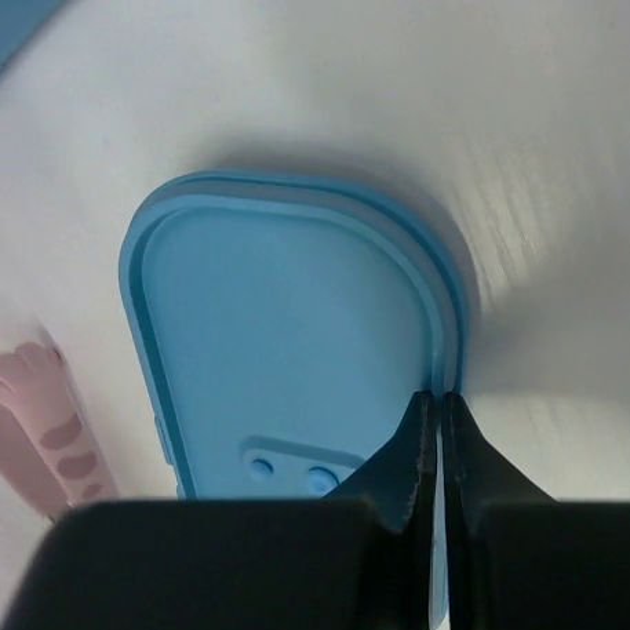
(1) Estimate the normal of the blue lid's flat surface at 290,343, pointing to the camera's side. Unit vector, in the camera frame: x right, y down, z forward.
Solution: (-0.48, 0.41, -0.77)
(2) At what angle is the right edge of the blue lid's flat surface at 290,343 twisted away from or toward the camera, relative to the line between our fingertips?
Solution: 17 deg toward
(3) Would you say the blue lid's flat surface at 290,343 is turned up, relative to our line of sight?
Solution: no
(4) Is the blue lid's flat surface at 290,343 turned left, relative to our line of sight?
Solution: yes
